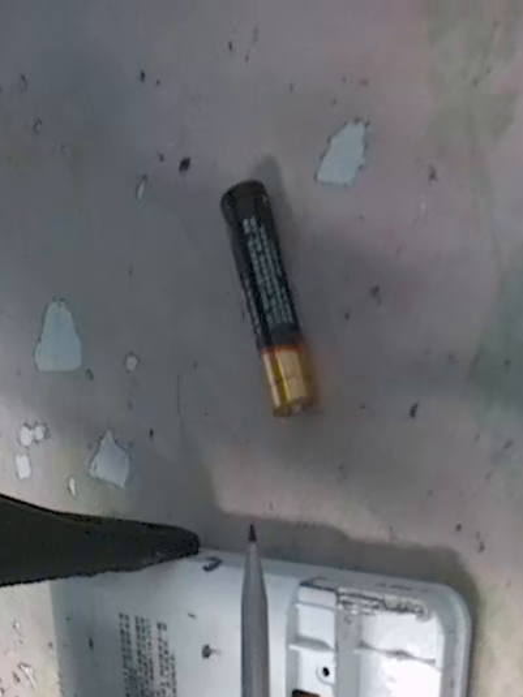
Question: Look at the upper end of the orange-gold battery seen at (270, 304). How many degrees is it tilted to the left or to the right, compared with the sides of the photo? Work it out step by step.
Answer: Ends: upper (240, 183); lower (298, 413)
Result: Left by 14 degrees

